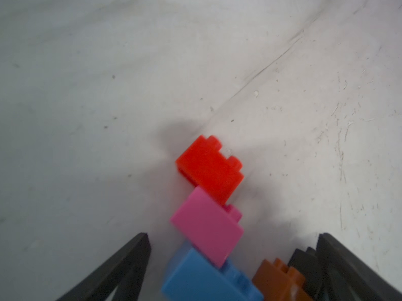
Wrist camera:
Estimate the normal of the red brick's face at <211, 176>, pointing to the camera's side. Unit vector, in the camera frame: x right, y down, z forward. x=0.06, y=-0.23, z=-0.97
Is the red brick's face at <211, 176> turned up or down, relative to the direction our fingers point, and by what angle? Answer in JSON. {"direction": "up", "degrees": 42}
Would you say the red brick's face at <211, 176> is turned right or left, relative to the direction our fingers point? right
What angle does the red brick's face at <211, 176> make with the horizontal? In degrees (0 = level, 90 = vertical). 2 deg
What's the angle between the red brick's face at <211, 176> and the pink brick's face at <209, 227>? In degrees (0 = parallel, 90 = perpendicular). 2 deg
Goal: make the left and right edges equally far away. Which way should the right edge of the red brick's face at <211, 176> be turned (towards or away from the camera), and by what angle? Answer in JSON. {"turn": "towards", "degrees": 7}
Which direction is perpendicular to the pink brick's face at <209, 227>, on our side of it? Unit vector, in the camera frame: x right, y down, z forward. x=0.06, y=-0.20, z=-0.98
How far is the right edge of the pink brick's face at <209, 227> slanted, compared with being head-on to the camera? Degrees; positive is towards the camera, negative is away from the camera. -6
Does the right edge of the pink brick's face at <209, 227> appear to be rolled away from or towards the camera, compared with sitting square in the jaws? away
